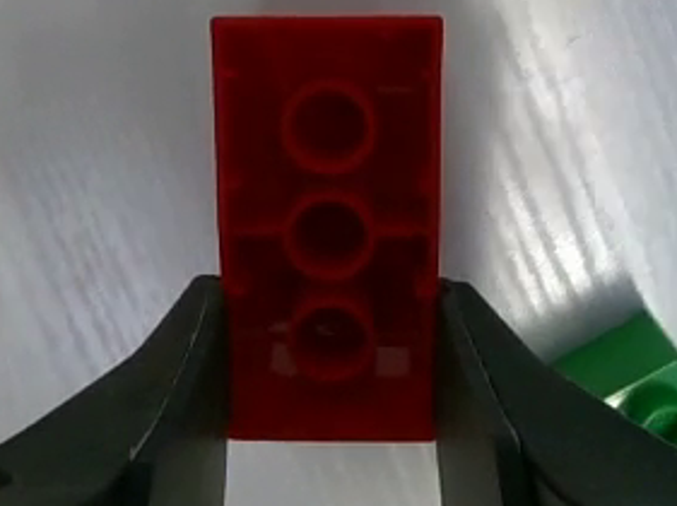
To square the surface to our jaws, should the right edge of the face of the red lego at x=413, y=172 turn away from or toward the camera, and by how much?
0 deg
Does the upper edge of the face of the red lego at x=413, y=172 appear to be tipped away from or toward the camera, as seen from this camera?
toward the camera
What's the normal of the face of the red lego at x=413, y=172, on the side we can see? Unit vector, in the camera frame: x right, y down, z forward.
[0.00, 0.30, -0.96]
